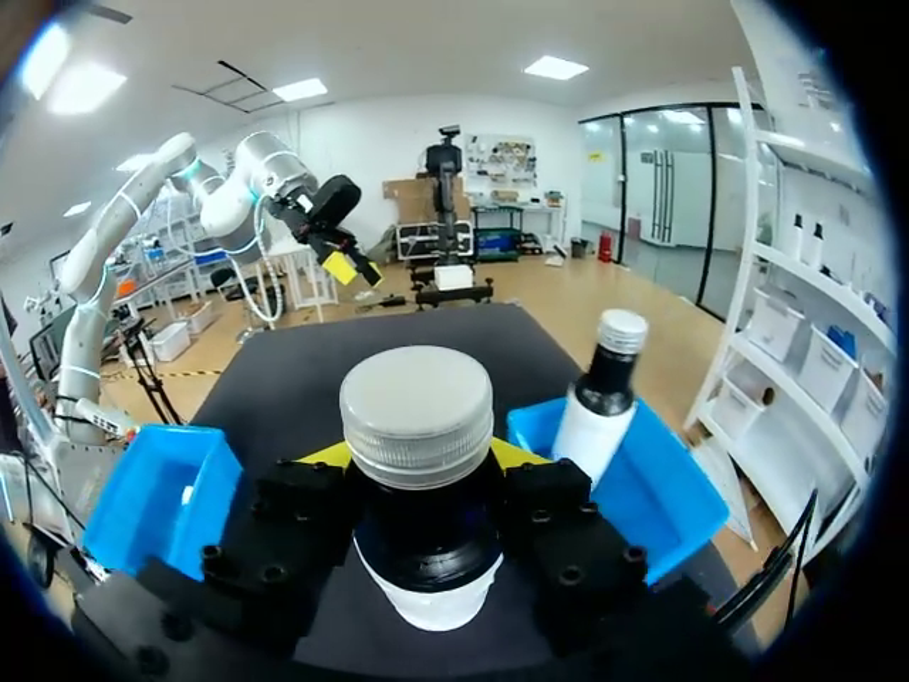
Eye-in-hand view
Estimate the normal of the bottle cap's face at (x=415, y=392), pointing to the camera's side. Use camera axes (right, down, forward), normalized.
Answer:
[-0.02, -0.82, -0.58]
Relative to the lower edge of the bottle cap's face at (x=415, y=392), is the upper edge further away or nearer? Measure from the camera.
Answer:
further away
